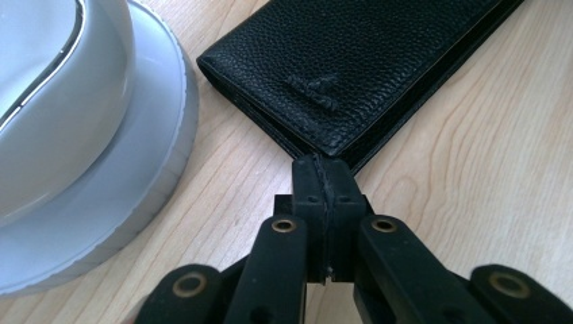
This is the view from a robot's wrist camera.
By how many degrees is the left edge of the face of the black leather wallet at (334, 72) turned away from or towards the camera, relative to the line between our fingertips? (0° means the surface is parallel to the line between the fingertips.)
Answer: 6° away
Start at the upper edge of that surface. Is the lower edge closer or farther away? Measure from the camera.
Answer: closer
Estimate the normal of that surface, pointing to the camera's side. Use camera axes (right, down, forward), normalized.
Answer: [-0.10, -0.36, -0.93]
